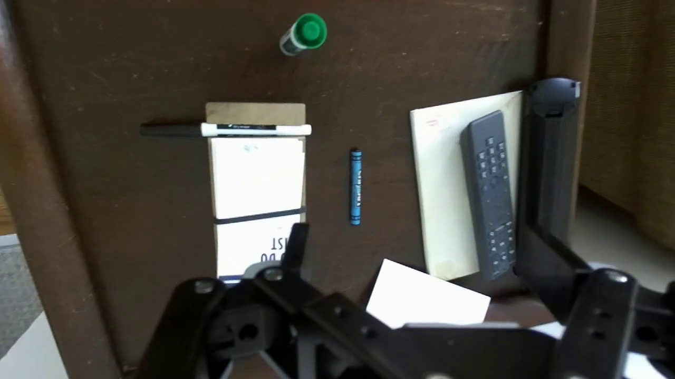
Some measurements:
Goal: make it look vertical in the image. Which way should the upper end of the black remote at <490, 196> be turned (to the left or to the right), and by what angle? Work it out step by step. Ends: upper <481, 113>; lower <500, 280>
Result: turn it 6° right
